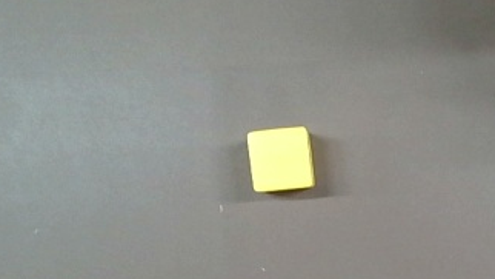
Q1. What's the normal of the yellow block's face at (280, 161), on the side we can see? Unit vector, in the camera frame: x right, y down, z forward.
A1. [-0.18, -0.07, -0.98]

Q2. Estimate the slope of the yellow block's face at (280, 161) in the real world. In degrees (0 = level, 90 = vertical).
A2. 1 deg

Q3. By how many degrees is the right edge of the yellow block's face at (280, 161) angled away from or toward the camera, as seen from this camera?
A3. Toward by 7 deg

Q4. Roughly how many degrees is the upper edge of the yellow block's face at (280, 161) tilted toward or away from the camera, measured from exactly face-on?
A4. Away by 2 deg

